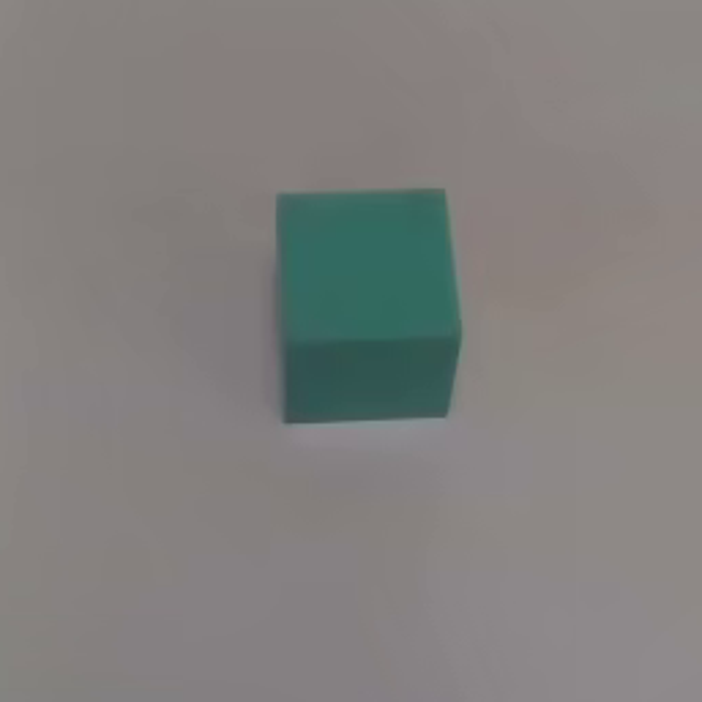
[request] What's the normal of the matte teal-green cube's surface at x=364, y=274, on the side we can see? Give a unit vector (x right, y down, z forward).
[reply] [0.01, -0.49, -0.87]
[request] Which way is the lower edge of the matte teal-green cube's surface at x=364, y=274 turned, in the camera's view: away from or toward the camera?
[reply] Toward the camera.
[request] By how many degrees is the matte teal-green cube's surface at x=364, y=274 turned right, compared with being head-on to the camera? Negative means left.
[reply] 1
